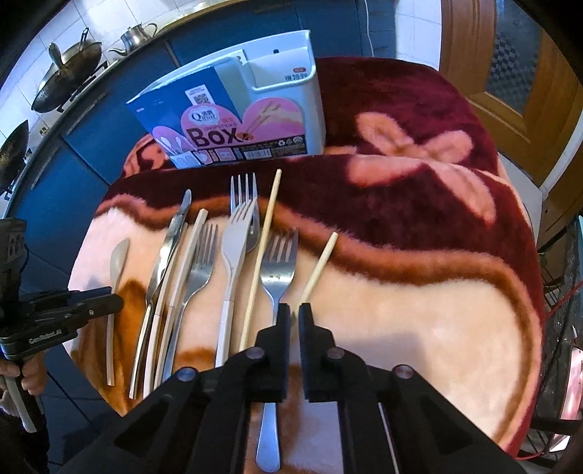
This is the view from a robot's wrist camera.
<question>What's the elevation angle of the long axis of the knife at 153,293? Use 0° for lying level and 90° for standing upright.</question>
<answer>0 degrees</answer>
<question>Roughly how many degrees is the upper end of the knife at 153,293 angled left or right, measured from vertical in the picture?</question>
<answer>15 degrees right</answer>
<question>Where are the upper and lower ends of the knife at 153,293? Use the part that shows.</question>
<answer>192,190 and 134,399</answer>
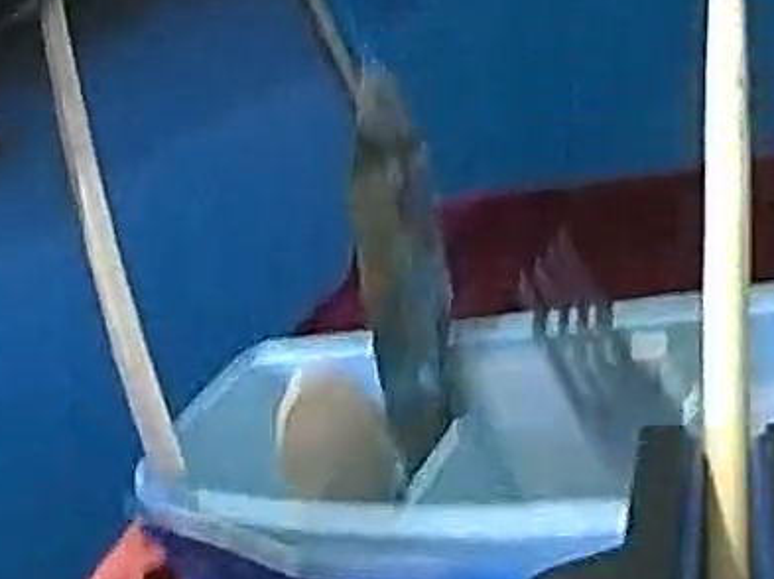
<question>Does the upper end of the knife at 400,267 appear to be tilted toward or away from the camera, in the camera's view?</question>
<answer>toward</answer>
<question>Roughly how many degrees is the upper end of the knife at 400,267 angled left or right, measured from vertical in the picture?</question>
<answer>8 degrees left</answer>
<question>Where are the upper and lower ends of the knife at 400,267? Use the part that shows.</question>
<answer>375,68 and 432,464</answer>
